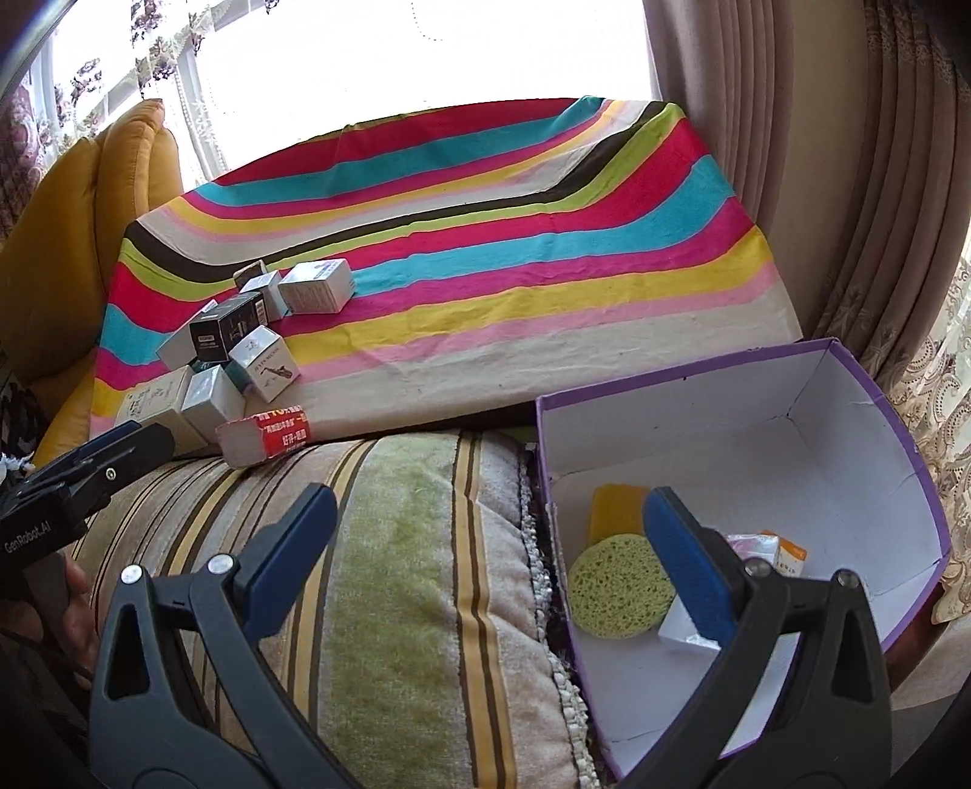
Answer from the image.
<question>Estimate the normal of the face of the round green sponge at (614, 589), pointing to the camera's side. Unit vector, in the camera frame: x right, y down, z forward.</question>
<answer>(-0.14, -0.26, -0.96)</answer>
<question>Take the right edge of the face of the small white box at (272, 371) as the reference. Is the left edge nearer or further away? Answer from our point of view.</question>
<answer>Nearer.</answer>
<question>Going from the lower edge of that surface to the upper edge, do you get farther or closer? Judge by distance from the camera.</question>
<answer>Closer.</answer>
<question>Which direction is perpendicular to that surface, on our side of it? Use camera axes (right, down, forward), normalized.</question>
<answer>(0.84, 0.35, -0.42)</answer>
